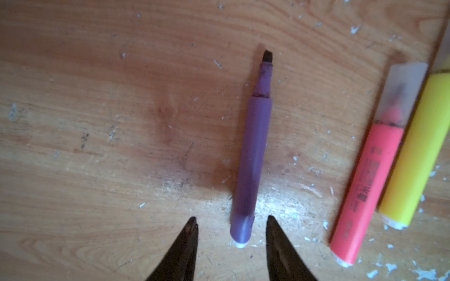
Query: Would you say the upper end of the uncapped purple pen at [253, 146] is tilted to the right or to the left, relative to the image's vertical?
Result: To the right.
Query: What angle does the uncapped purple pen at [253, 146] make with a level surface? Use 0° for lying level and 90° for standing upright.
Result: 1 degree.
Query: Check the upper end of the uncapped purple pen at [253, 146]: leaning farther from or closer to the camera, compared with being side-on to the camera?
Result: Closer to the camera.
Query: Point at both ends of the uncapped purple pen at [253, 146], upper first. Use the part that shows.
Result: [268, 50] and [238, 247]
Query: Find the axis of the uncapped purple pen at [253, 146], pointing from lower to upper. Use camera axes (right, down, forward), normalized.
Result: x=0.12, y=-0.97, z=-0.20
